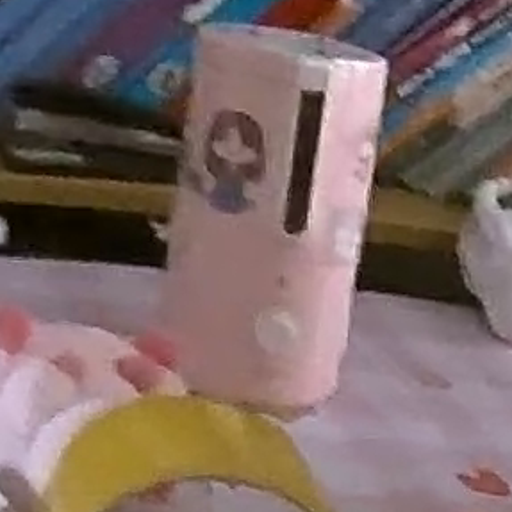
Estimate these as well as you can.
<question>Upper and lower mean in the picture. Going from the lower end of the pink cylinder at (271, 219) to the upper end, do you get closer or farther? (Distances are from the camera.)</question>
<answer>closer</answer>
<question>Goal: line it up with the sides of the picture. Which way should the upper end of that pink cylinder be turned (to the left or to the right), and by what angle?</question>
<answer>turn it left by 9 deg</answer>
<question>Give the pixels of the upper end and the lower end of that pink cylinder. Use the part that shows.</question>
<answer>(300, 33) and (239, 406)</answer>
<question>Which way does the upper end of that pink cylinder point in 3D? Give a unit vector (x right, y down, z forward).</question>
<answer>(0.17, -0.95, -0.28)</answer>
